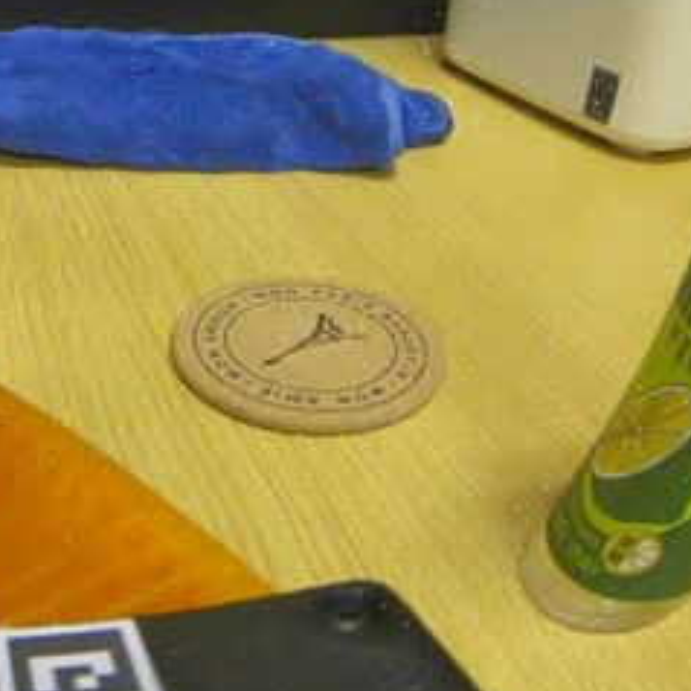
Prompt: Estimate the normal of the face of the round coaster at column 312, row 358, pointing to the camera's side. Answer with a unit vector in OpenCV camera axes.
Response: x=0.18, y=-0.81, z=-0.56

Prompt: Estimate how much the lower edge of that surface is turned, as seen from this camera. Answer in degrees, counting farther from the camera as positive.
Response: -54

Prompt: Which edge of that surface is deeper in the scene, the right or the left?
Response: right

